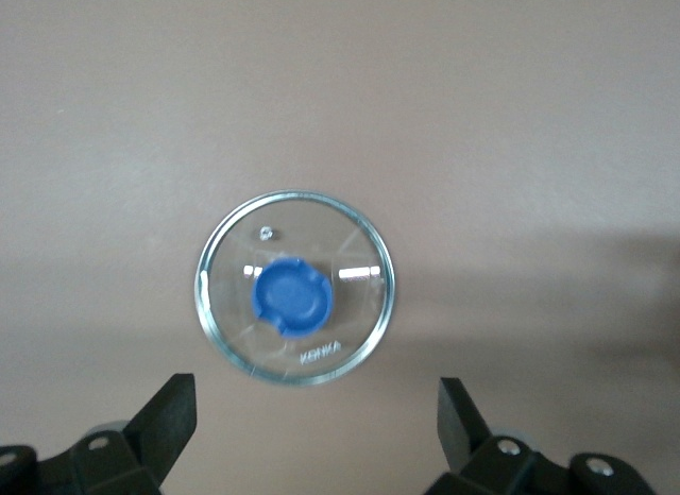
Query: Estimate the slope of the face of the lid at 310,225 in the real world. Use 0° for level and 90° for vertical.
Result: 0°
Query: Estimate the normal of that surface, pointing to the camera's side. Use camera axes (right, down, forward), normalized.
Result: x=0.05, y=0.04, z=-1.00
